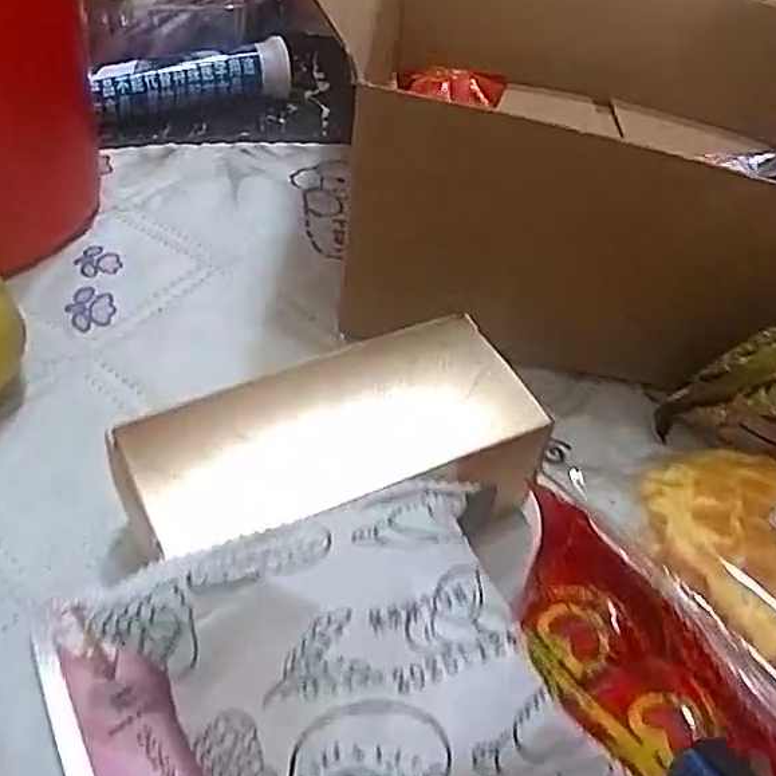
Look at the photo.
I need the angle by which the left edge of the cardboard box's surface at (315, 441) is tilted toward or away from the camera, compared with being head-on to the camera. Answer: Toward by 3 degrees.
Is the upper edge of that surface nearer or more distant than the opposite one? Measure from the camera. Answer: More distant.
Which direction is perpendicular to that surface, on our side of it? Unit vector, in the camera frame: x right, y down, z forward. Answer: x=0.11, y=-0.68, z=-0.73
